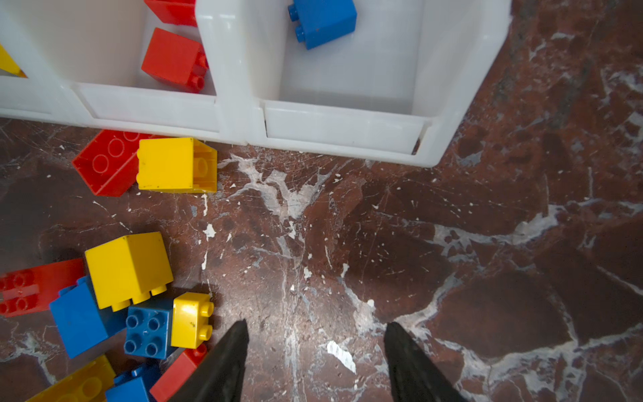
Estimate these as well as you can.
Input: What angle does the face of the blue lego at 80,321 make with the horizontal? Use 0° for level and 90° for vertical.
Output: 0°
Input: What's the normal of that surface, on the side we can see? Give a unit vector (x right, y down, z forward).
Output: (-0.06, -0.04, -1.00)
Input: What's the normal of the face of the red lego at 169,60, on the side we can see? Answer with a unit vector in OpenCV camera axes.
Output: (-0.03, -0.05, -1.00)
